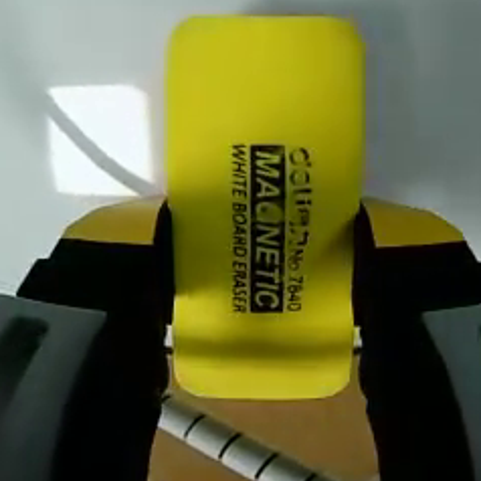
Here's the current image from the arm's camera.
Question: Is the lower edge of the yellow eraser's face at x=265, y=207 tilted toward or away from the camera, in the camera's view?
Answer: away

